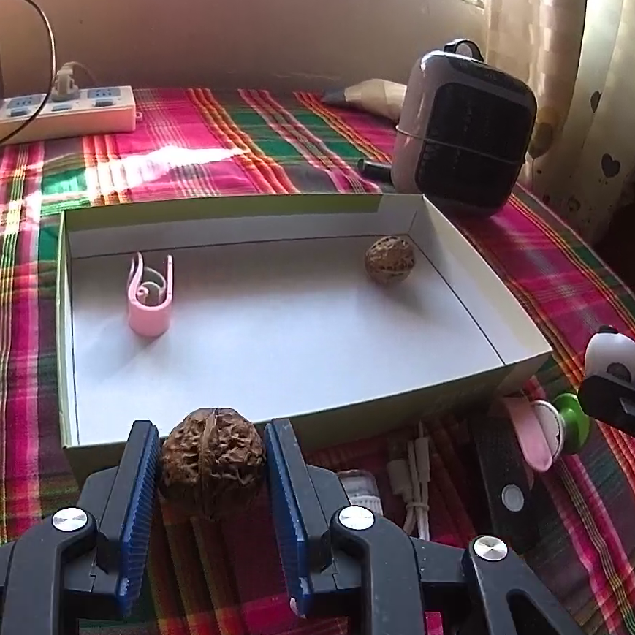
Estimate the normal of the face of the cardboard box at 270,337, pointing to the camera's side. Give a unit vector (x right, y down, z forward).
[0.25, -0.68, -0.69]
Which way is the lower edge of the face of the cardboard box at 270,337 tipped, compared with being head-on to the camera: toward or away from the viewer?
toward the viewer
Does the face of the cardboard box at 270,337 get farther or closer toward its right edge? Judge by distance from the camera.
farther
